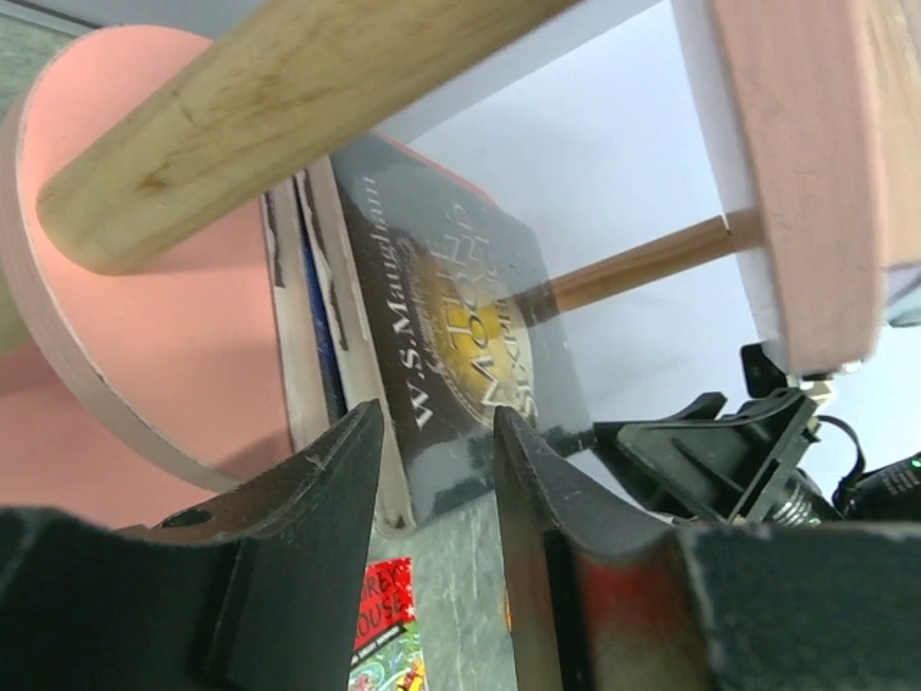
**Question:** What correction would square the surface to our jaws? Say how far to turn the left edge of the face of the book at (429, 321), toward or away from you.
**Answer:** turn it away from me by 56°

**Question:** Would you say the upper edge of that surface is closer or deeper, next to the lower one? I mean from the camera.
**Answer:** deeper

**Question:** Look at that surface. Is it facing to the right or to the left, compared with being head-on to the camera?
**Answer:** right

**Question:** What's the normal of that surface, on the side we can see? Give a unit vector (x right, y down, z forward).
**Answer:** (0.83, -0.32, -0.46)

